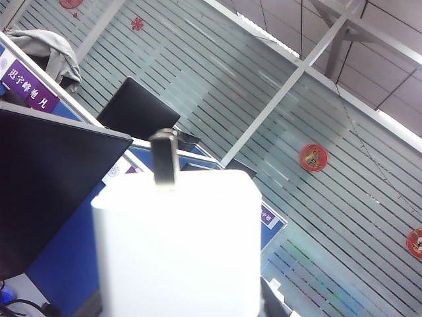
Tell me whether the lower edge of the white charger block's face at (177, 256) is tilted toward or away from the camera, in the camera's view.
Away from the camera
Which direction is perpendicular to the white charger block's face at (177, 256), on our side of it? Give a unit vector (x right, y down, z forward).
[0.03, 0.18, -0.98]
